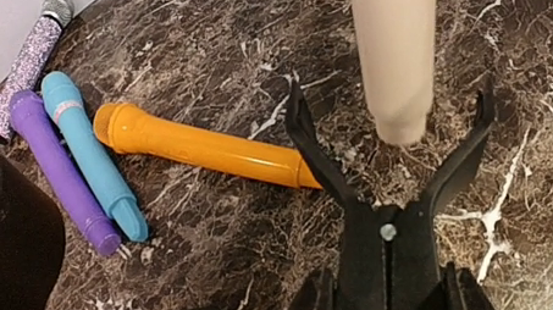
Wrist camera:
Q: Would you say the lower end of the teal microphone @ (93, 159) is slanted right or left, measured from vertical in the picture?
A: right
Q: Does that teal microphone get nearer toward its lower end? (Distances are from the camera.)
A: yes
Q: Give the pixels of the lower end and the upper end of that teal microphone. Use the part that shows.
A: (144, 240) and (49, 73)
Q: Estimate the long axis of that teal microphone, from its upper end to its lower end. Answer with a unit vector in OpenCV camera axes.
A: (0.66, 0.63, -0.42)
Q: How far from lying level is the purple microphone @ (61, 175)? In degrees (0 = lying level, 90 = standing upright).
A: 4 deg
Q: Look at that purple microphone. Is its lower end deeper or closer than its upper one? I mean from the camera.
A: closer
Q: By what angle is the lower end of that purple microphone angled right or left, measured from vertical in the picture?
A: 31 deg right
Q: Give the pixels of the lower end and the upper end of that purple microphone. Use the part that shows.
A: (113, 252) and (17, 93)
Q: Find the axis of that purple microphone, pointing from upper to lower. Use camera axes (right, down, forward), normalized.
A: (0.71, 0.57, -0.42)
